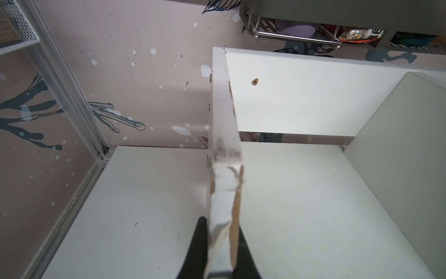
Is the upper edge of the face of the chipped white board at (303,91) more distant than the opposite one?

No

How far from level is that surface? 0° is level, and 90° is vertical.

88°

